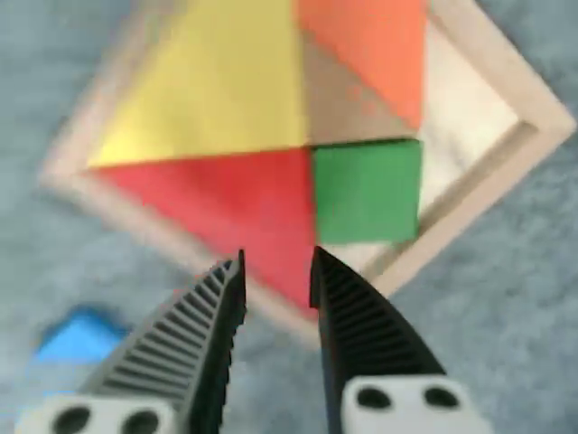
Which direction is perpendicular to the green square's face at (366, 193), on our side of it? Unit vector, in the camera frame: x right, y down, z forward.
x=0.00, y=0.43, z=-0.90

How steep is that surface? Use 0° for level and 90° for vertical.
2 deg

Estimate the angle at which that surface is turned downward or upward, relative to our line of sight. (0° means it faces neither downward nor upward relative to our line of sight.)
22 deg down

